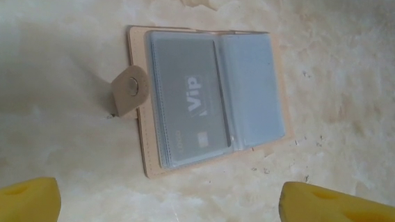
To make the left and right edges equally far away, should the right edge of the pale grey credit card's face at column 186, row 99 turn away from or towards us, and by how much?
turn it towards us by 34 deg
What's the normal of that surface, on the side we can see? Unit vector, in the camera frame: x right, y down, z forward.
[0.58, -0.07, -0.81]
